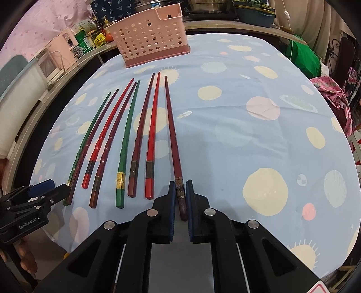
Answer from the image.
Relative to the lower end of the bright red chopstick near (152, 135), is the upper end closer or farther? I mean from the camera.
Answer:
Farther.
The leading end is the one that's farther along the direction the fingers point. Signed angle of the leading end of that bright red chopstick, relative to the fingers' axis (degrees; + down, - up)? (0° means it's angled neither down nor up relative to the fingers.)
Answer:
-44
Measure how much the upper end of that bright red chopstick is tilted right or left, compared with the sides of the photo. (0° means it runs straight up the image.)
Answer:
5° right.
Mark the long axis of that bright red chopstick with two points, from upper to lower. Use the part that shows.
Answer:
(159, 72) and (149, 199)
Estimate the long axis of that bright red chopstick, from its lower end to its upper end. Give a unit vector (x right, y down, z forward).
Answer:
(-0.06, -0.84, 0.55)
